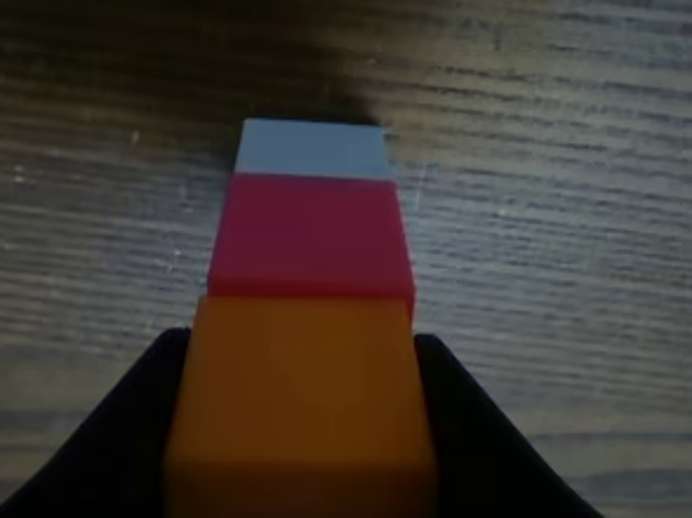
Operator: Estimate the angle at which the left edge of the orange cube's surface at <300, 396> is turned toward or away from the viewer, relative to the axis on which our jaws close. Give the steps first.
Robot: Normal (right, down, forward): (0.04, -0.78, -0.63)
Line between the fingertips: (1.00, 0.02, 0.01)
Result: 1 degree toward.
